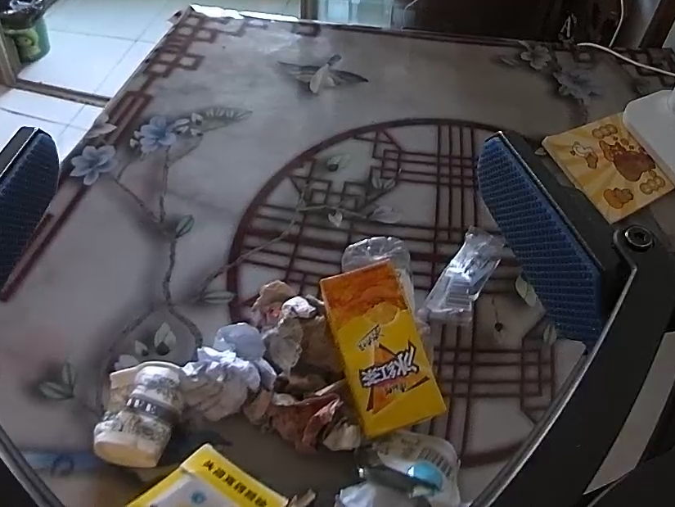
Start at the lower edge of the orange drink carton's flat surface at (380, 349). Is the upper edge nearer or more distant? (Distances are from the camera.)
more distant
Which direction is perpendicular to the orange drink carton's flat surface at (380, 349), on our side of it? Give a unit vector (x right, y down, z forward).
(-0.04, -0.40, -0.92)
